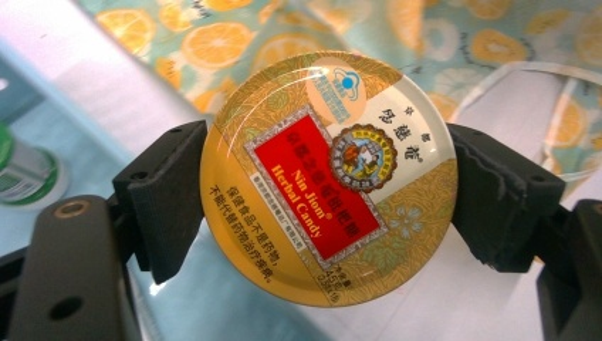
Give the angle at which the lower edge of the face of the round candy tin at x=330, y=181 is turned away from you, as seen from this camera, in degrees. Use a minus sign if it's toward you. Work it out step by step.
Normal (right, down, forward): x=-0.04, y=0.05, z=-1.00
Result: 5
